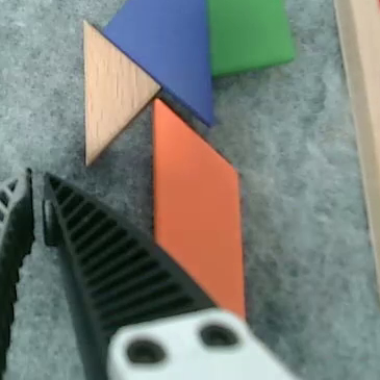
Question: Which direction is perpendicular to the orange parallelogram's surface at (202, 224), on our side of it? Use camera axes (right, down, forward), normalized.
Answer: x=0.31, y=-0.09, z=-0.95

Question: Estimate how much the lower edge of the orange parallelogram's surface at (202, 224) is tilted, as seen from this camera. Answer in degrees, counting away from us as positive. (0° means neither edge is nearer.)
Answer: -2

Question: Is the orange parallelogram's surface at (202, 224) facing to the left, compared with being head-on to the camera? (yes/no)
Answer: No

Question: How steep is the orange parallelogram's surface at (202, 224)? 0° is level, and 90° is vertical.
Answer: 3°

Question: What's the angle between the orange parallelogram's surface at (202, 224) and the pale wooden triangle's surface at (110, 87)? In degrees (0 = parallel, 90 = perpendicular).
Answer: 6°

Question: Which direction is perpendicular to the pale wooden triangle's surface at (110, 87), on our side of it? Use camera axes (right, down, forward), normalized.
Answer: x=0.26, y=-0.01, z=-0.96

